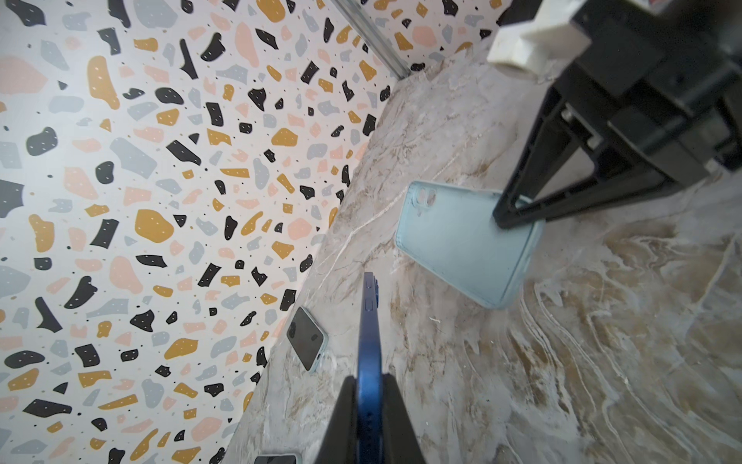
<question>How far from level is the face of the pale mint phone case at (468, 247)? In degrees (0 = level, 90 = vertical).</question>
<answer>16°</answer>
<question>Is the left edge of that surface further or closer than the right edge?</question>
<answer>further</answer>
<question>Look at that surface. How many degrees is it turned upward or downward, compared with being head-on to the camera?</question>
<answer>12° upward</answer>
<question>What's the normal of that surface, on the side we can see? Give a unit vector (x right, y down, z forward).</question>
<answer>[-0.85, -0.20, -0.48]</answer>
